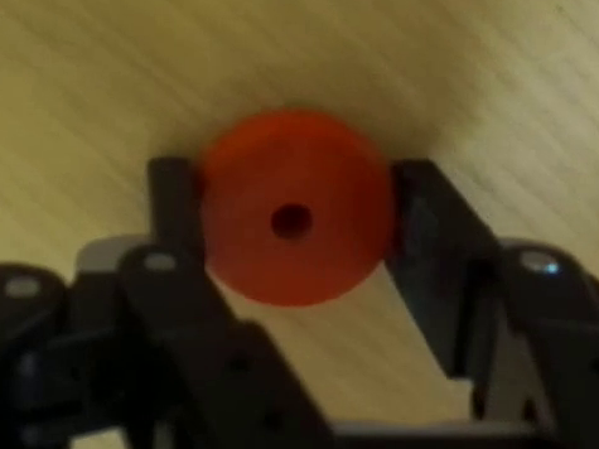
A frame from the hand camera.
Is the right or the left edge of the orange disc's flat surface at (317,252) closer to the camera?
left
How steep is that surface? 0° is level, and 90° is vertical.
3°
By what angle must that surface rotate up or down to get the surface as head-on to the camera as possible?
turn it 29° up
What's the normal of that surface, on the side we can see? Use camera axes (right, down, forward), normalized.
[0.18, 0.45, -0.87]
